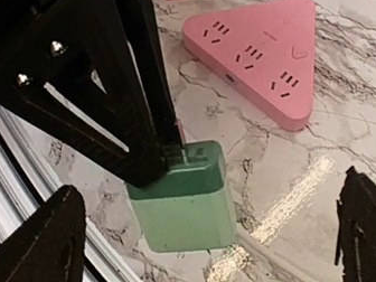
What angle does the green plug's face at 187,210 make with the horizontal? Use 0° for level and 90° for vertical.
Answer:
54 deg
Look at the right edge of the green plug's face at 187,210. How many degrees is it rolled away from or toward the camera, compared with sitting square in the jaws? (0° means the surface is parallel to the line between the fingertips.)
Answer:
7 deg toward
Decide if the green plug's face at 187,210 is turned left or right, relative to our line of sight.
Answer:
Left
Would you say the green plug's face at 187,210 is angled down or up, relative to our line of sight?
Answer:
Down
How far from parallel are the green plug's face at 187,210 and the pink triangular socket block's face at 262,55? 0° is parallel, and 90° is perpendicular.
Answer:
46 deg
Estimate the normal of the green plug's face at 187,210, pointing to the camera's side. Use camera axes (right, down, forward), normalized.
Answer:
x=-0.15, y=0.46, z=-0.87
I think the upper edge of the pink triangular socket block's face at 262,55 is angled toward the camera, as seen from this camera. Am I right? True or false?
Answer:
False
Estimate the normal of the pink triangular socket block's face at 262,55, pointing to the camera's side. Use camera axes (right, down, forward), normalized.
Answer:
x=-0.13, y=-0.32, z=-0.94
